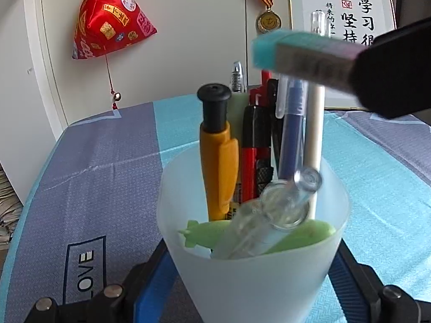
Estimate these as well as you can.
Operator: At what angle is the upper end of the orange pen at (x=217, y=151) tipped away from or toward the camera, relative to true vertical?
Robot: Toward by 5°.
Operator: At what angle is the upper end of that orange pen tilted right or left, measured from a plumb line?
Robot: Right by 2°.
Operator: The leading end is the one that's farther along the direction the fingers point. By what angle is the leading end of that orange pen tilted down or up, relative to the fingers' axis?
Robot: Down by 64°.
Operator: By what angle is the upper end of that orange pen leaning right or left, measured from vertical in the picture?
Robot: Left by 3°.
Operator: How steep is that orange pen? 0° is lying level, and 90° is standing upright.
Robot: 84°.
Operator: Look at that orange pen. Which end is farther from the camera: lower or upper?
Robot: Lower.
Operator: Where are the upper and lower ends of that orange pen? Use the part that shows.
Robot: (x=214, y=83) and (x=222, y=220)
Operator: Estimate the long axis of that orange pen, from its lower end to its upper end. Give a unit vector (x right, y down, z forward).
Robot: (-0.05, -0.78, -0.63)
